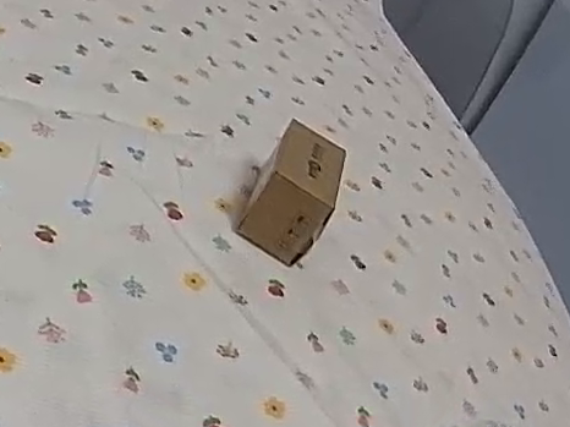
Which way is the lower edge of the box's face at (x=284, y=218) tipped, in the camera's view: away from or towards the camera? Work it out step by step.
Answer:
Normal (right, down, forward): x=-0.21, y=0.50, z=-0.84
Result: away from the camera
